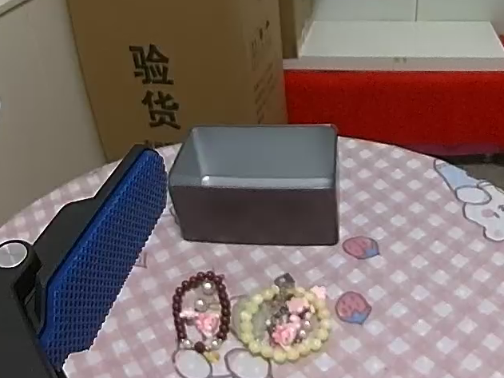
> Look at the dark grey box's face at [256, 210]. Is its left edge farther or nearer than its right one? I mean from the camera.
farther
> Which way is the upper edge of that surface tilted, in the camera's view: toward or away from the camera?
toward the camera
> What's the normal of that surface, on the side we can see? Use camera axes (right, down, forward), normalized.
[-0.15, 0.64, -0.75]
